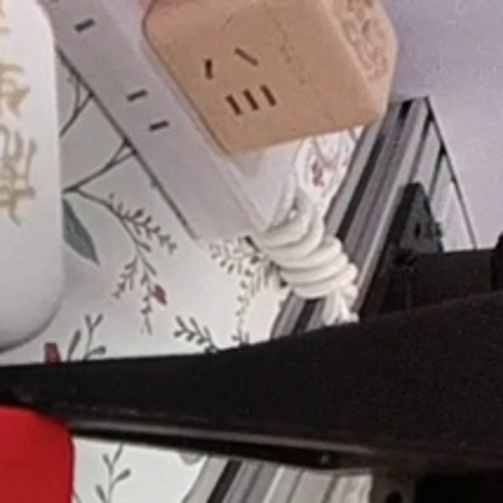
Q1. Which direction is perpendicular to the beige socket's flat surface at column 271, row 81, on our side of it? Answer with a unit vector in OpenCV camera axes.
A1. [-0.27, 0.64, -0.72]

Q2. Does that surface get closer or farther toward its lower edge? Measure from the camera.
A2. farther

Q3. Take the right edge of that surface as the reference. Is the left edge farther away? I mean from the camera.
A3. yes

